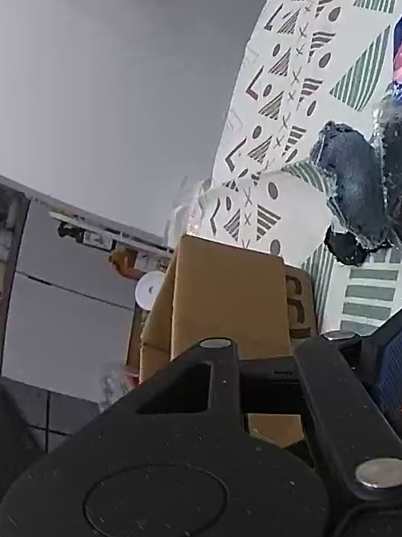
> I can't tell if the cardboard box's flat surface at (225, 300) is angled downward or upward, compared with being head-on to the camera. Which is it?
up
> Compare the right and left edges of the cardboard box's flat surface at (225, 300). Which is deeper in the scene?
right
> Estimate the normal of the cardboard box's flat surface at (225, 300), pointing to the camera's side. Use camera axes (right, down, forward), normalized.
x=0.23, y=-0.57, z=-0.79
